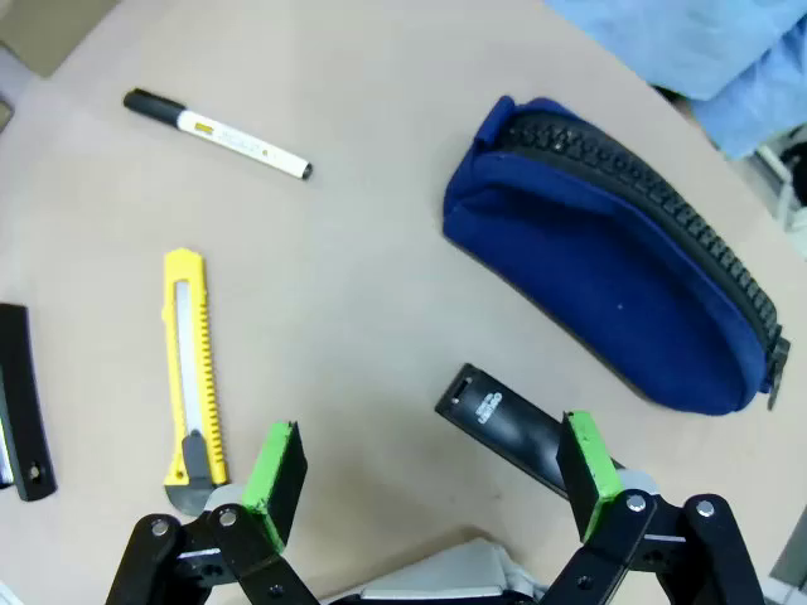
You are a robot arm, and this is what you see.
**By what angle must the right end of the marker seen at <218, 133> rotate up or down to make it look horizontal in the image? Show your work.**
Ends: right <310, 174>; left <125, 95>
Result: turn it up by 23°

